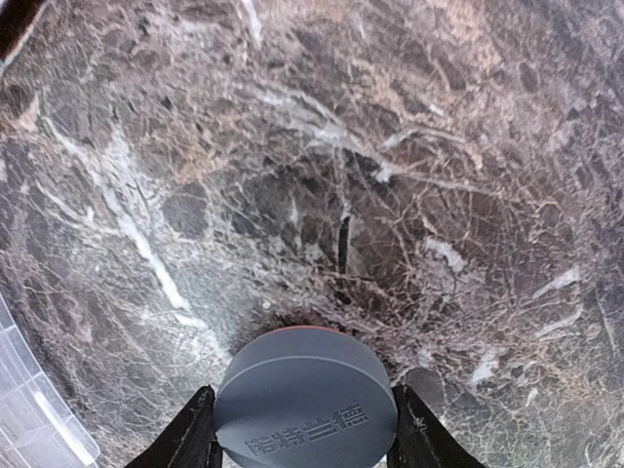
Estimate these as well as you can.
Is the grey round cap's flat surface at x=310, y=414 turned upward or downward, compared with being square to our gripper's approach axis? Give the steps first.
Normal (right, down, forward): (0.01, 0.14, -0.99)
Fingers: (-0.02, -0.43, 0.90)
Result: up

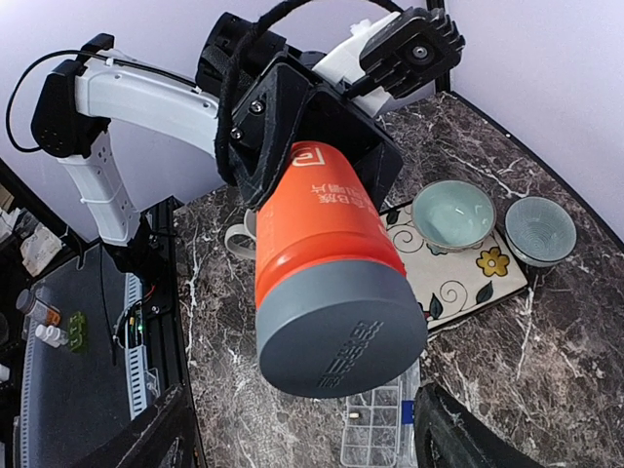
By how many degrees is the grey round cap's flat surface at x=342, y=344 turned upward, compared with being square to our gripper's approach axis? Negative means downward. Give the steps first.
Normal (right, down, forward): (0.12, 0.54, -0.84)
Fingers: (-0.02, -0.43, 0.90)
Result: -7

